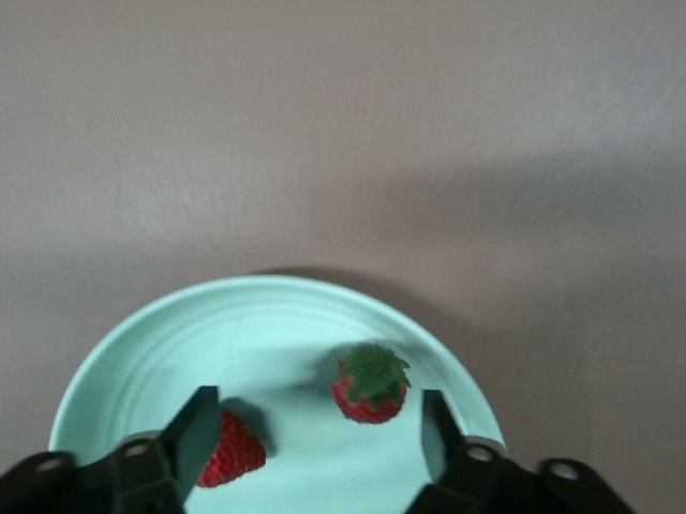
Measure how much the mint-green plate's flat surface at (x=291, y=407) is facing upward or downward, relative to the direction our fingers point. downward by 5°
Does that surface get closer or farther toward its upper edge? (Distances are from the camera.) closer
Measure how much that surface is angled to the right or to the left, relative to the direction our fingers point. to the left by 3°
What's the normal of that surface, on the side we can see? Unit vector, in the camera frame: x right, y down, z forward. [-0.07, 0.16, -0.98]
